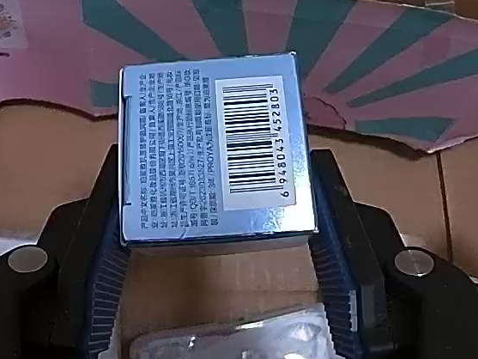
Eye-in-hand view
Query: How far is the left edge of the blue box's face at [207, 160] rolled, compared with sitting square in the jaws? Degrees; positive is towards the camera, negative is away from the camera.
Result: -1
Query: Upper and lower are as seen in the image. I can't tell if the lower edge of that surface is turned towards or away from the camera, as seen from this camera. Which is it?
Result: towards
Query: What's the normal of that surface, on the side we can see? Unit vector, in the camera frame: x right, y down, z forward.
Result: (0.03, -0.24, -0.97)
